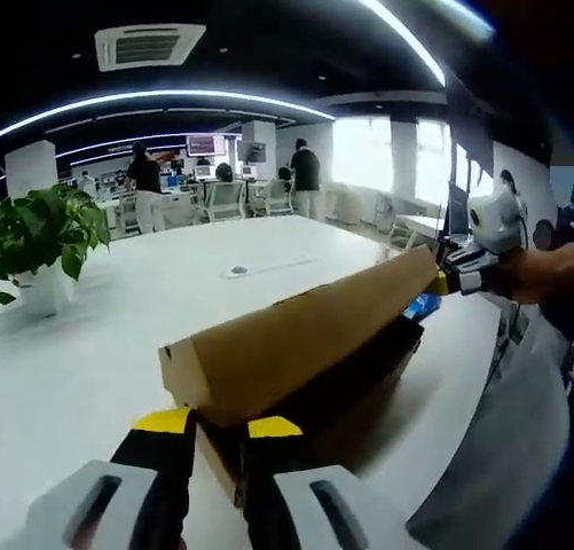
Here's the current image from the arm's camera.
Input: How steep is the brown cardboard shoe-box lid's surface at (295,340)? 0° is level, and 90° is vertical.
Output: 39 deg
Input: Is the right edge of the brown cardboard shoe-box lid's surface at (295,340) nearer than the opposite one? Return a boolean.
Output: false
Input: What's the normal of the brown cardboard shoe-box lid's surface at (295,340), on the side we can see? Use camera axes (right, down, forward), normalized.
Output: x=0.48, y=-0.48, z=-0.74
